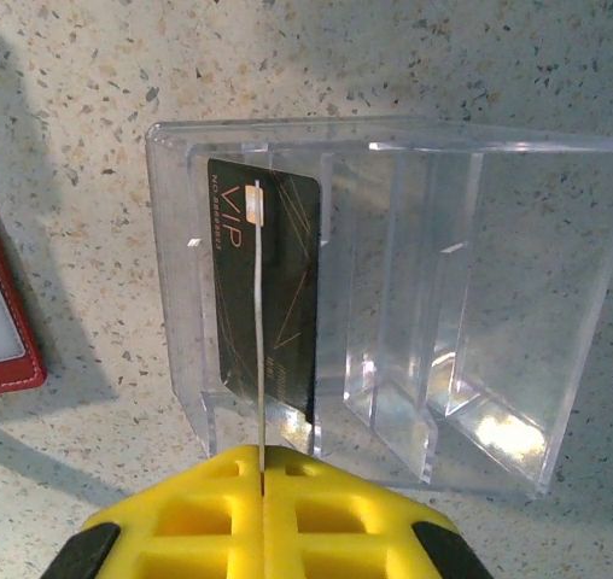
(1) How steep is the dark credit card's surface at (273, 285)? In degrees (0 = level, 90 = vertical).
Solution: 41°
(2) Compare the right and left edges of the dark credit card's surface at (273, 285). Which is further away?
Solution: the left edge
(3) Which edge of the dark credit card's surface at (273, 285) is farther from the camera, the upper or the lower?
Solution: the lower edge
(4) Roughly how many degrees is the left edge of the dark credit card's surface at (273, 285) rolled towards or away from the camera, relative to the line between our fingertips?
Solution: 38° away from the camera
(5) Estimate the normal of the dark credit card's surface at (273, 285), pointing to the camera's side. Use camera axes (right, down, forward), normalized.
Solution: x=-0.55, y=0.34, z=-0.76
